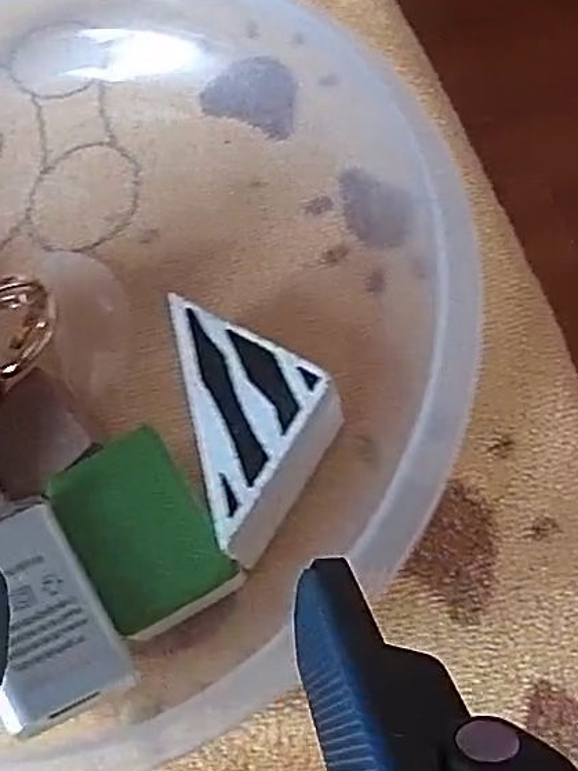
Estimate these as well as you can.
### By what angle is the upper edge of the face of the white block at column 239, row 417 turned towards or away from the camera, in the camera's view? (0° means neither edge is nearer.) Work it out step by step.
Normal (right, down, forward): [-0.16, -0.36, -0.92]
Result: Away by 19°.

